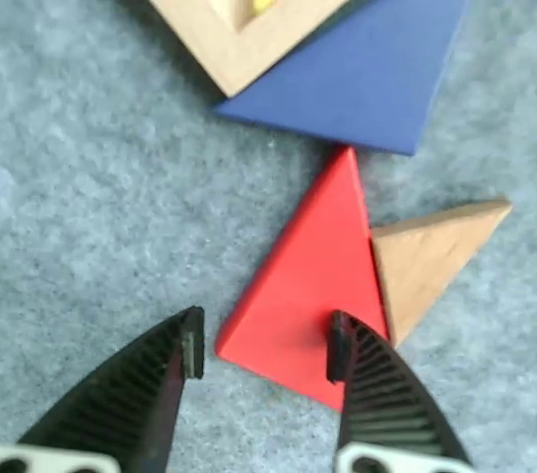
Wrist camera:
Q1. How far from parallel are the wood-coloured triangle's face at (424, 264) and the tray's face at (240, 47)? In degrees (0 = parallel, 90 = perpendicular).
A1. 0°

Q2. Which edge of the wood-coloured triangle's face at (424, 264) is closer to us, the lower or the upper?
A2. Upper

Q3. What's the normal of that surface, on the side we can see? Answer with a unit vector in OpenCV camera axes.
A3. [0.03, 0.47, -0.88]

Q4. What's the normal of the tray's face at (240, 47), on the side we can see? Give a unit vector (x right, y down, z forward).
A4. [0.02, 0.47, -0.88]

